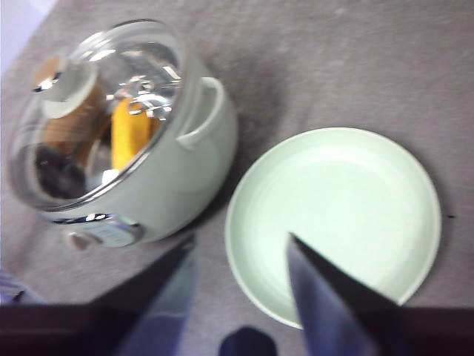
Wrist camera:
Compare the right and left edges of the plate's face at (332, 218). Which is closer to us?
Right.

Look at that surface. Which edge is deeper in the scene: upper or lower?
Upper.

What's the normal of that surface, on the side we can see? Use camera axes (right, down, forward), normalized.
[-0.44, -0.39, -0.81]

